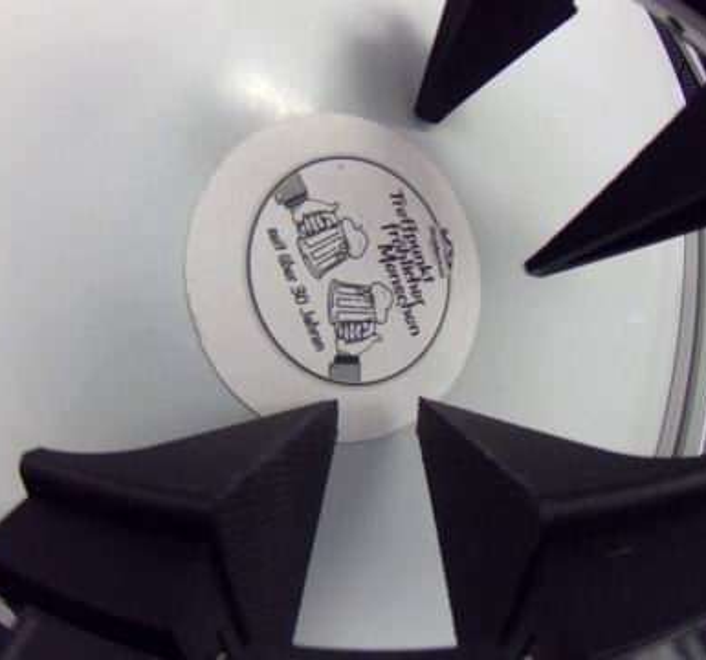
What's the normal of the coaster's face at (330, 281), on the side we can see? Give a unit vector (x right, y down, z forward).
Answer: x=0.47, y=-0.02, z=-0.88
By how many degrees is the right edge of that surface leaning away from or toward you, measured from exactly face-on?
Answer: 26° away from me
